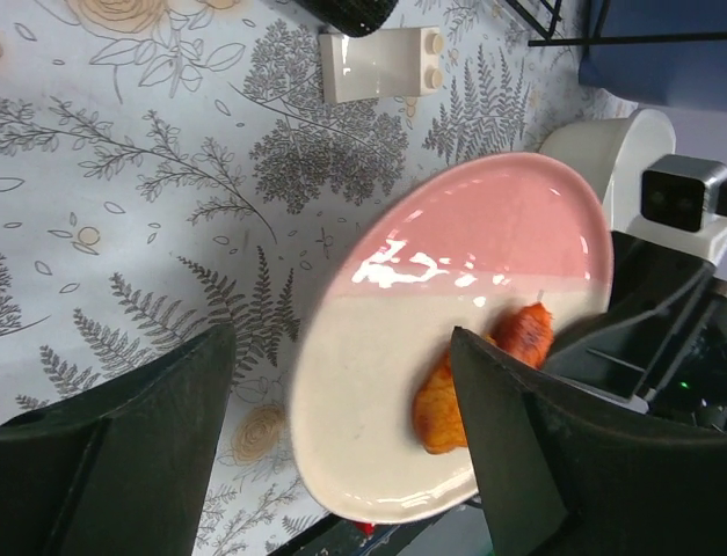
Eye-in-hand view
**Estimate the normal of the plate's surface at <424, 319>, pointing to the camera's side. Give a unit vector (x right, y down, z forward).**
x=0.53, y=0.34, z=-0.78

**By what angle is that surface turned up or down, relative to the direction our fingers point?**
27° up

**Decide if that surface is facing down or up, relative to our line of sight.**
Down

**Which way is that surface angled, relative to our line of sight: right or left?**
Right

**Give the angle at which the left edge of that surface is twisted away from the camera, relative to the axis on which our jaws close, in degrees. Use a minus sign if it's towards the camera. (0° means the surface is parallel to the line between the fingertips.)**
-30

